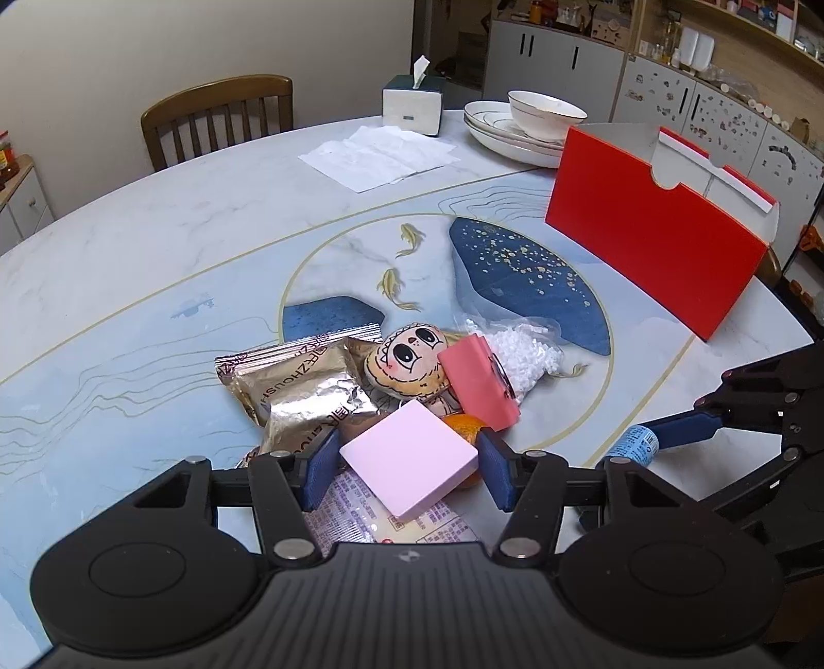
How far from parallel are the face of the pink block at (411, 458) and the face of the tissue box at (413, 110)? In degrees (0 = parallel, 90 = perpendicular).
86°
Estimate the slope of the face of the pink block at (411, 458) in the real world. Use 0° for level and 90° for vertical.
10°
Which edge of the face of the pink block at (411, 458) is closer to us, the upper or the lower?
lower
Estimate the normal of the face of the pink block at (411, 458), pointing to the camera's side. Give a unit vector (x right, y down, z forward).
[-0.09, -0.73, -0.68]
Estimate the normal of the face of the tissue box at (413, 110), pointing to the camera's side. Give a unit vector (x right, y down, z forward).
[-0.12, 0.73, -0.67]
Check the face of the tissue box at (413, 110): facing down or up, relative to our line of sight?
down
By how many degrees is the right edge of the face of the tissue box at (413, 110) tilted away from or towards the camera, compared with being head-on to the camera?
towards by 7°
